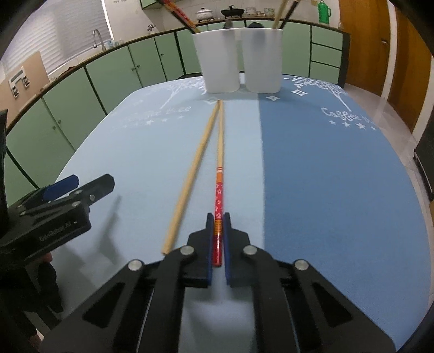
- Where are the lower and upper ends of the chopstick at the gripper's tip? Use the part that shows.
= <217, 266> and <221, 101>
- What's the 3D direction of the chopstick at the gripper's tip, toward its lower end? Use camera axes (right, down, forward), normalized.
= (-0.03, 0.76, -0.64)
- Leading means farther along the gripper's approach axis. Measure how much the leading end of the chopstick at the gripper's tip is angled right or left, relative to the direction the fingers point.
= 2° right
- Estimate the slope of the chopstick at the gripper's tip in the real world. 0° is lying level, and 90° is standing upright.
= 1°
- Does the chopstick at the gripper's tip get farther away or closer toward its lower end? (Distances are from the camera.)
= closer
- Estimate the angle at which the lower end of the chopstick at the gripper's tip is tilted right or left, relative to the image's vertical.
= 2° left
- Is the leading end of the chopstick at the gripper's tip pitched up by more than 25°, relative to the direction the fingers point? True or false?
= true
